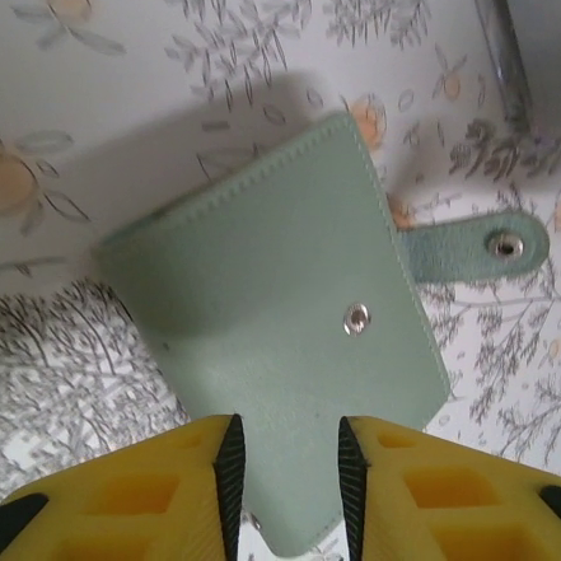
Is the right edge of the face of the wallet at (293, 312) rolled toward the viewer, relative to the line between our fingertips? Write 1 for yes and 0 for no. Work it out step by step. Normal (right, down, forward): x=0.56, y=0.16, z=-0.81
Line between the fingertips: x=1.00, y=-0.02, z=-0.02
Result: 0
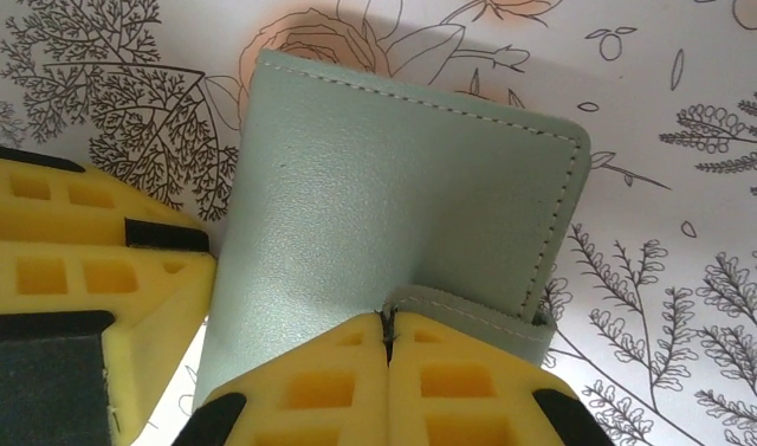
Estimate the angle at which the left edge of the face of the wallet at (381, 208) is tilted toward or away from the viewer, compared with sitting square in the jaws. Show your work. Normal (right, down, forward): x=-0.23, y=0.28, z=-0.93
Line between the fingertips: x=1.00, y=-0.02, z=-0.01
Result: Away by 13°
